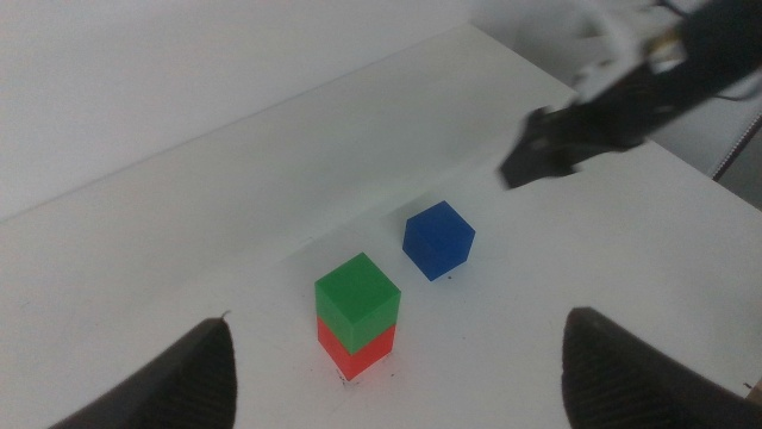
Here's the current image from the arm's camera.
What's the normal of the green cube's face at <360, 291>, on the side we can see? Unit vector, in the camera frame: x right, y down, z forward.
x=0.05, y=-0.62, z=-0.79

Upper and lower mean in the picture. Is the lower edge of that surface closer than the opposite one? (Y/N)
Y

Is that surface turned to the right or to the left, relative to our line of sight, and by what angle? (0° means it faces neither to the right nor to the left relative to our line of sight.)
1° right

